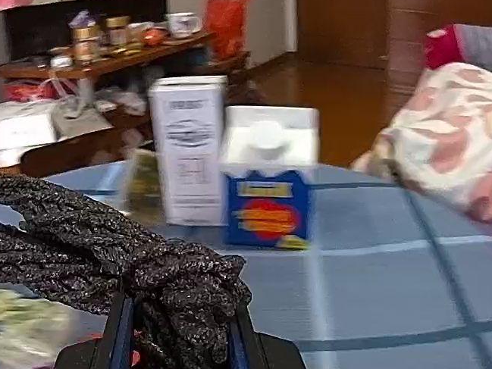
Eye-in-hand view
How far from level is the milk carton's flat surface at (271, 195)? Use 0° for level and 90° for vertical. 88°
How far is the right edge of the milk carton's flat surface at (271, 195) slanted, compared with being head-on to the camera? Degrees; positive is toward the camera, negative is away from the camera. 4
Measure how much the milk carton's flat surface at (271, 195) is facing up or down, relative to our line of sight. 25° down
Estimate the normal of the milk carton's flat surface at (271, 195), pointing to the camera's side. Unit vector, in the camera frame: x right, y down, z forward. (-0.11, 0.41, -0.91)
